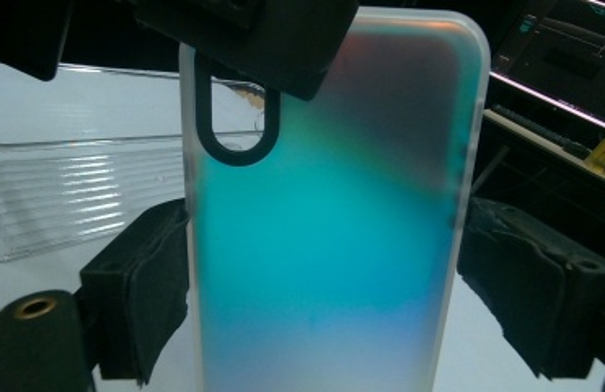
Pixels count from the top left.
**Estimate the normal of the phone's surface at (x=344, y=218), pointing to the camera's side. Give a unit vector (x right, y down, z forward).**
[0.07, 0.30, -0.95]

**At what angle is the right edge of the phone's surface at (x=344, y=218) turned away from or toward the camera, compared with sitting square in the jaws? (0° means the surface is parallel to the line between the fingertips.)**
2° away

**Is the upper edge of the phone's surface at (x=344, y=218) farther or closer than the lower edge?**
Closer

